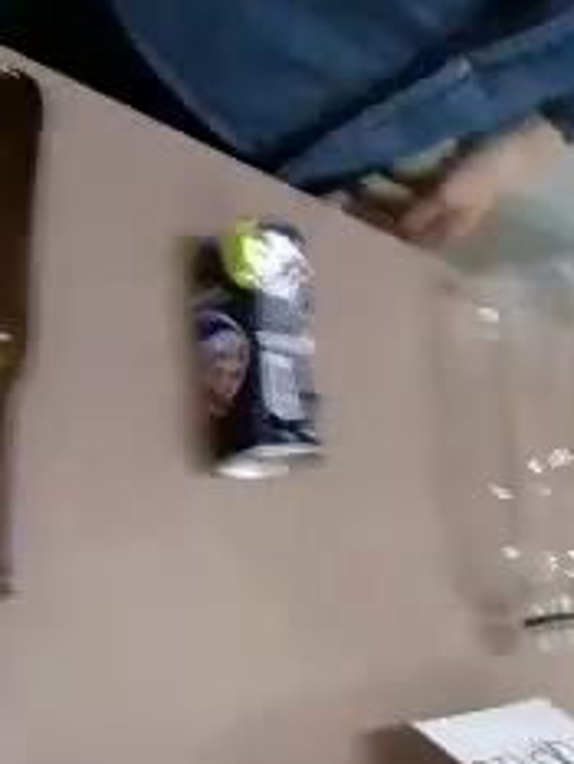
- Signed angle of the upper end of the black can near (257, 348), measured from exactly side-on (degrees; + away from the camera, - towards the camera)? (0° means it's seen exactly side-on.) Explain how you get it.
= Ends: upper (253, 220); lower (267, 476)
Axis, lower to upper (right, down, forward): x=-0.09, y=-0.95, z=0.30
Result: 19
